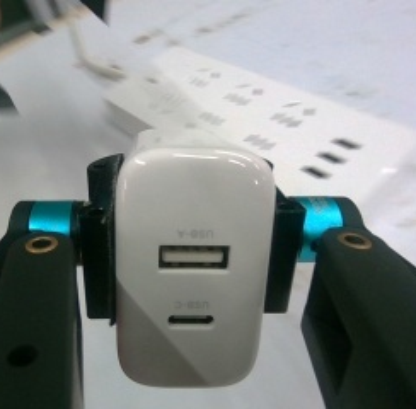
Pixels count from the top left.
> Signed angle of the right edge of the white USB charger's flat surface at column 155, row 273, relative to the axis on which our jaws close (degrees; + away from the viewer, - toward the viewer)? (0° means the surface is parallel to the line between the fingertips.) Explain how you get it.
Normal (right, down, forward): x=0.13, y=0.25, z=-0.96
Line between the fingertips: x=0.99, y=0.01, z=0.17
Result: -2
